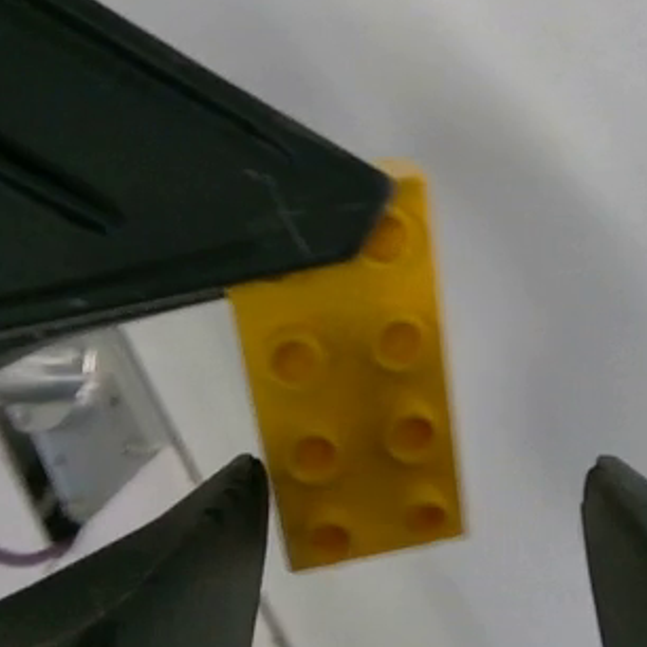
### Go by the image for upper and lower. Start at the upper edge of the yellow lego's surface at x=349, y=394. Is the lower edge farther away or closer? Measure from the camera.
farther away

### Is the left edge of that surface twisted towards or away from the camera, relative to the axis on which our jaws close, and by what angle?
7 deg towards the camera

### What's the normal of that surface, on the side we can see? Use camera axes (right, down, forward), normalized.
(-0.01, 0.27, -0.96)

